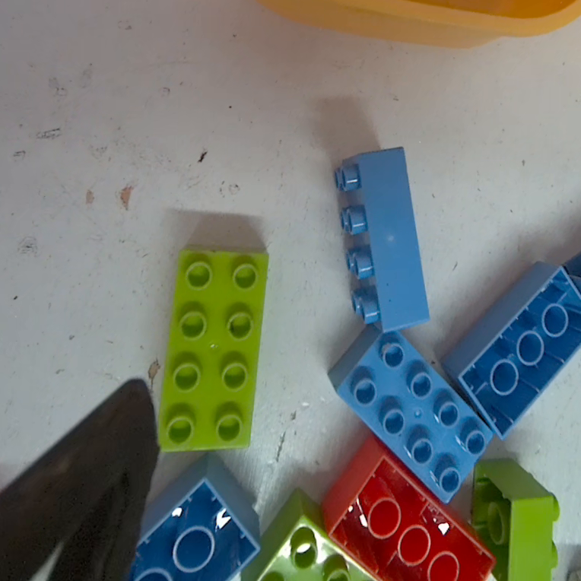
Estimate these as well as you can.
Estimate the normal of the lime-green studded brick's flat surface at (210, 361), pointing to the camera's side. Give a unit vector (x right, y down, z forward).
x=0.11, y=0.16, z=-0.98
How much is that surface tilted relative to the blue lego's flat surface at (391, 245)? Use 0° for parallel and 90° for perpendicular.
0°
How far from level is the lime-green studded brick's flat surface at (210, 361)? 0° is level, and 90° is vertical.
1°
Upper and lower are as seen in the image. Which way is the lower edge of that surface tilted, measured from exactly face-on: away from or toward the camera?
away from the camera
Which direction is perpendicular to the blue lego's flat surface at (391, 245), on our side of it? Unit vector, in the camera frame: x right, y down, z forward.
x=0.11, y=0.16, z=-0.98
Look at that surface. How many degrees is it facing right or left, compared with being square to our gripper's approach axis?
21° right
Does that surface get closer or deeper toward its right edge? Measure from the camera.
deeper
